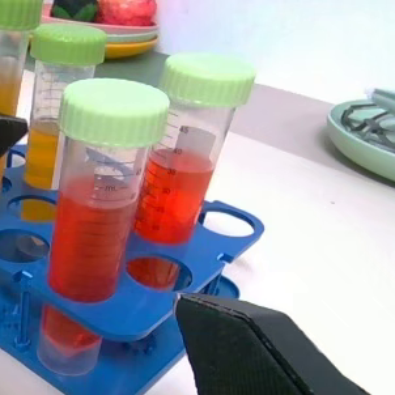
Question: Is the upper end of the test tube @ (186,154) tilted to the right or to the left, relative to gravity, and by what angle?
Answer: 0 deg

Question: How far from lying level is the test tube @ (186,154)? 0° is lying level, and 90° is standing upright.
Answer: 86 deg

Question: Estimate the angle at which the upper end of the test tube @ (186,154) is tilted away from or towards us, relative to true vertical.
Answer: Towards us by 4 deg

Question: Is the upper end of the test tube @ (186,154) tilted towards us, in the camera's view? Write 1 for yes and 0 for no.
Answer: 1

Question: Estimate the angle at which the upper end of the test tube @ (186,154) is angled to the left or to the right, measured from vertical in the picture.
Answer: To the right by 16 deg

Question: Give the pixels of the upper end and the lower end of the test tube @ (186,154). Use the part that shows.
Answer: (215,54) and (160,242)

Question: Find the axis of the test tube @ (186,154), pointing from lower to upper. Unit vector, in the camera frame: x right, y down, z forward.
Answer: [0.23, -0.85, -0.47]

